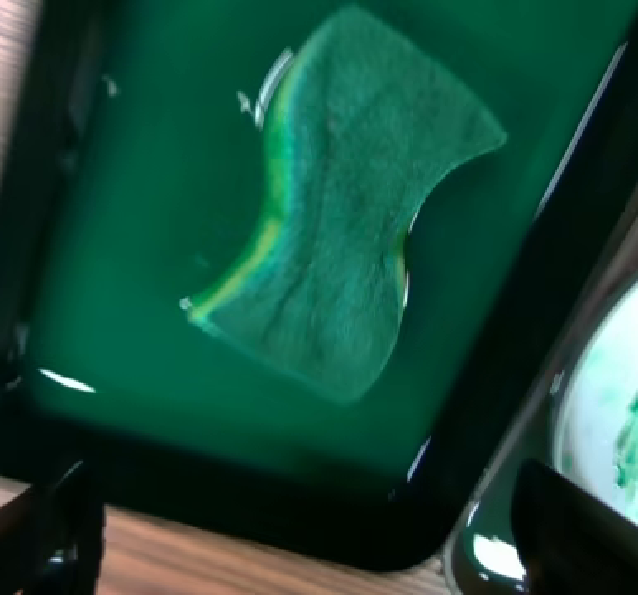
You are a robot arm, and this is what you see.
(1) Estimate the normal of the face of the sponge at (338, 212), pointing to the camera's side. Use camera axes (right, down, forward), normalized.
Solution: x=0.05, y=0.32, z=-0.95
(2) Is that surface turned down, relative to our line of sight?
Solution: Yes
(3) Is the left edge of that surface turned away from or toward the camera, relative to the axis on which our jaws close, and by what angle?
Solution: Toward the camera by 2 degrees
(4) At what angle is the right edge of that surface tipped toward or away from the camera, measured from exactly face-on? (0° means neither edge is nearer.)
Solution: Away from the camera by 5 degrees
